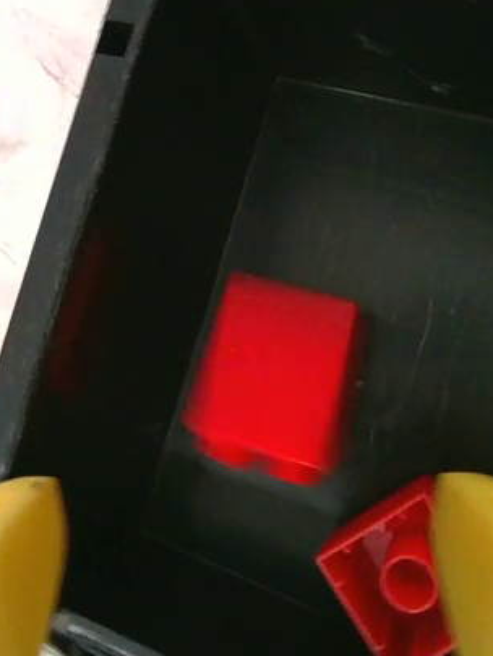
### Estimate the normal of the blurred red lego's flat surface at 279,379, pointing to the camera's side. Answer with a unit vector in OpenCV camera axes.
x=-0.24, y=-0.06, z=-0.97

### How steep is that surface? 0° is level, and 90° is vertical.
4 degrees

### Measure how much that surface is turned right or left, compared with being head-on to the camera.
left by 11 degrees

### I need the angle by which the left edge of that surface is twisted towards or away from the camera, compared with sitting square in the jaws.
away by 14 degrees

